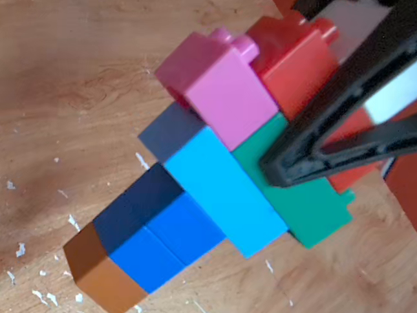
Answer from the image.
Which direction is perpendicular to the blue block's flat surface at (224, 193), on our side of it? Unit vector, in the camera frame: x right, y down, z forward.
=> (0.31, 0.37, -0.88)
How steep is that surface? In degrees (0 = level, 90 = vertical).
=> 63°
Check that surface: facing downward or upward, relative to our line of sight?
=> down
